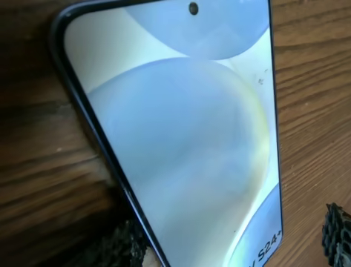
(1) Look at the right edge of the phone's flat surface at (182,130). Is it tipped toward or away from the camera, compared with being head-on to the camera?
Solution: away from the camera
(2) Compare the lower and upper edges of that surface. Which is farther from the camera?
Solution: the lower edge
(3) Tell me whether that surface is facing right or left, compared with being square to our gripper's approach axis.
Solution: right
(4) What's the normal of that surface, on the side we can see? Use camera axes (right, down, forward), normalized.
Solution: (0.42, 0.32, -0.85)
